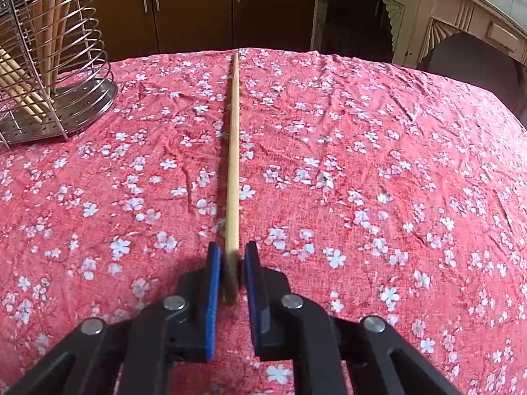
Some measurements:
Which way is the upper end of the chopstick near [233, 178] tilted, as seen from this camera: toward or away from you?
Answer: Away
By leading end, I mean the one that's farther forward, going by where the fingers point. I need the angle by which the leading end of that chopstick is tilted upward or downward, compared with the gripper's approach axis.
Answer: Up by 35°
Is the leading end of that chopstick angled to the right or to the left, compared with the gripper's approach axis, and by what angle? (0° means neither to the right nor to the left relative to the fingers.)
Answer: Right by 1°
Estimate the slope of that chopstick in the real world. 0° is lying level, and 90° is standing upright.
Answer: 0°
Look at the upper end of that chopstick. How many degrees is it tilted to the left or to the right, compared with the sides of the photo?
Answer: Right by 1°
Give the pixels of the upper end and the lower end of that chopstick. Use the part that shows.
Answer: [236, 51] and [230, 305]
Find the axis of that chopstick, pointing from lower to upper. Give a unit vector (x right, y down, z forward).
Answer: [-0.05, -0.79, 0.61]
